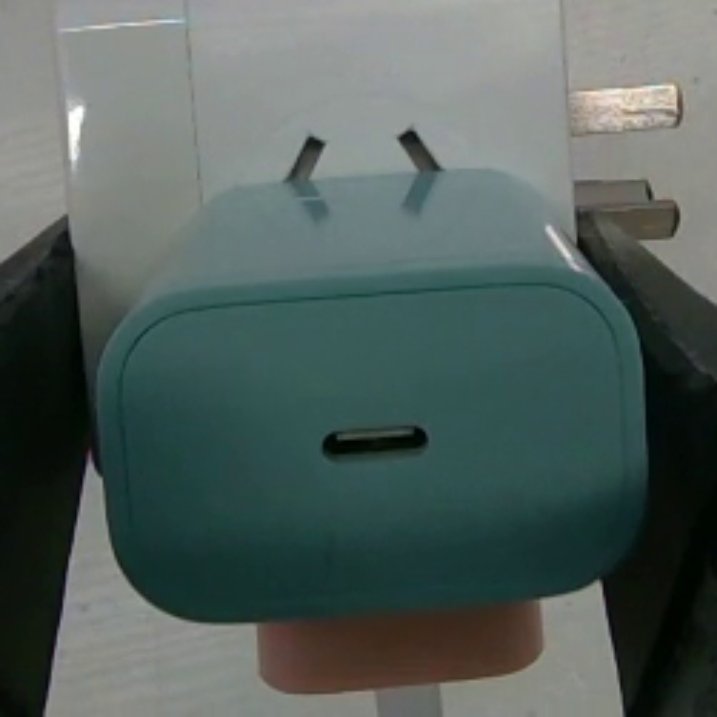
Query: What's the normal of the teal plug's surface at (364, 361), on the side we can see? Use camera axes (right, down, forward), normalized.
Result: x=-0.01, y=0.29, z=-0.96
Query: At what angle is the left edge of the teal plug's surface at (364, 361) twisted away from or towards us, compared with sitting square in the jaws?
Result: 1 degree towards us
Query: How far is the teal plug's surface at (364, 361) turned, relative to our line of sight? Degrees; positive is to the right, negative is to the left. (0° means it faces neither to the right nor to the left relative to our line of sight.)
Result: 0
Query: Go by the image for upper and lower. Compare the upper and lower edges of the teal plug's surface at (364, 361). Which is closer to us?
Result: The upper edge
